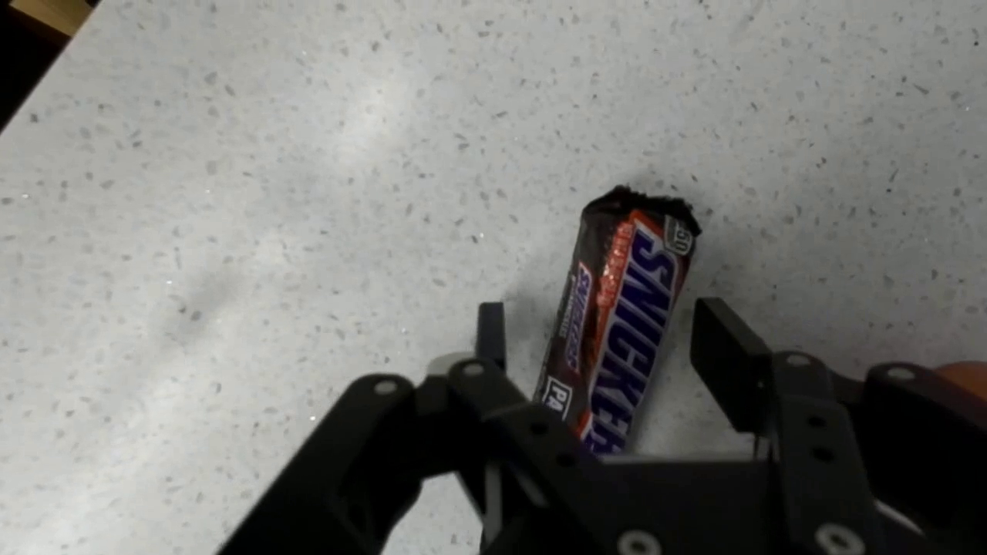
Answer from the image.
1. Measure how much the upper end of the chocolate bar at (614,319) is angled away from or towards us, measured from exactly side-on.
0°
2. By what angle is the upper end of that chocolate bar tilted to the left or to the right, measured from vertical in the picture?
17° to the right
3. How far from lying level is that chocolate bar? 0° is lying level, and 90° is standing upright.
2°
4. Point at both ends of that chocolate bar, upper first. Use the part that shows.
(652,192) and (575,446)
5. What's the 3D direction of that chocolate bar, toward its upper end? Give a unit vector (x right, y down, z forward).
(0.29, -0.96, 0.01)
